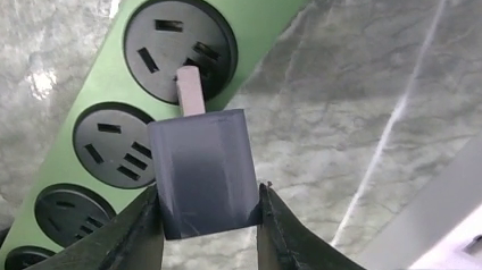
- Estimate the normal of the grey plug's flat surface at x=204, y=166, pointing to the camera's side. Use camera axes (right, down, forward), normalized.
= x=0.05, y=-0.16, z=-0.99
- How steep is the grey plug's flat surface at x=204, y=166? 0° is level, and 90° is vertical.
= 42 degrees
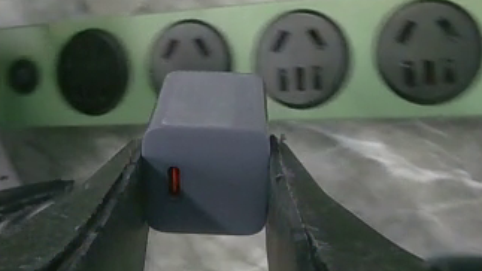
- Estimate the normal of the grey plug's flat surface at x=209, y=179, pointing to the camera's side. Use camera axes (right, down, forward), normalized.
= x=-0.02, y=0.47, z=-0.88
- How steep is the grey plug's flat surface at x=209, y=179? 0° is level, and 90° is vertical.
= 28 degrees
